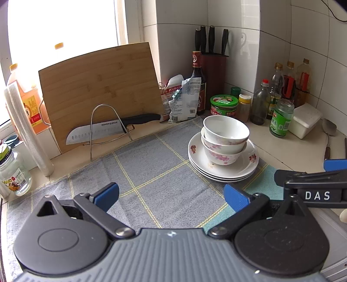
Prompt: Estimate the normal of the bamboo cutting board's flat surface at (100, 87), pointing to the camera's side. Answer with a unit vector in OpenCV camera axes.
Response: [0.53, 0.19, -0.83]

